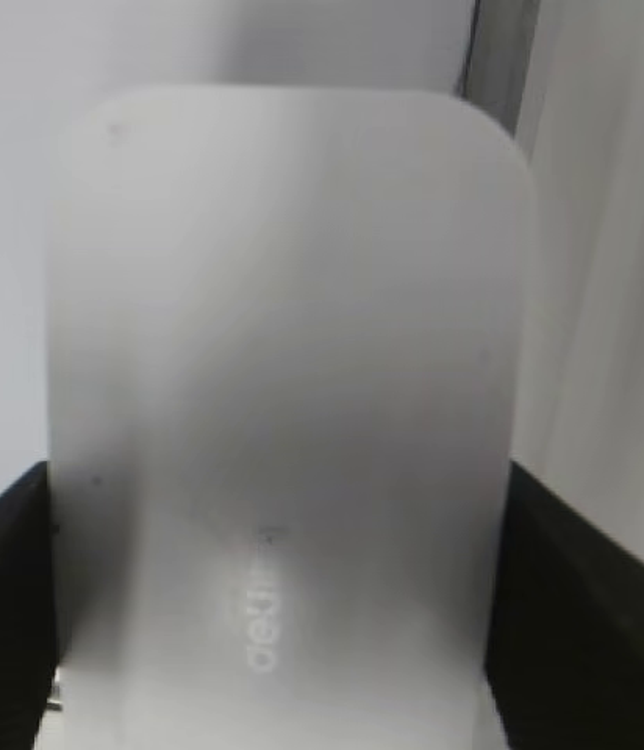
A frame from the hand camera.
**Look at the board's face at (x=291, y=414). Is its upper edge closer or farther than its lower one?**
Closer.

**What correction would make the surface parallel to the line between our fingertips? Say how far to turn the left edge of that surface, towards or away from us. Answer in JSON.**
{"turn": "towards", "degrees": 4}

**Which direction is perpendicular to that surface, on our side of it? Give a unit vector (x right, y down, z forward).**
[0.01, 0.25, -0.97]

